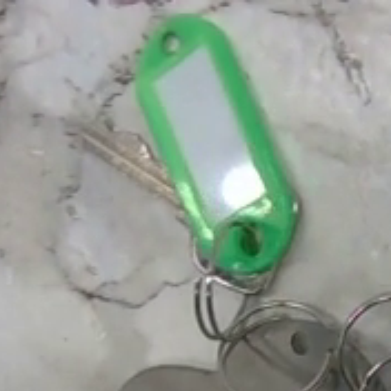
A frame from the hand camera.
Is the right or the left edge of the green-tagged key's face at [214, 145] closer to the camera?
Right.
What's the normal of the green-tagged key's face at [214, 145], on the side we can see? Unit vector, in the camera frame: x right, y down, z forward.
[-0.58, -0.04, -0.81]
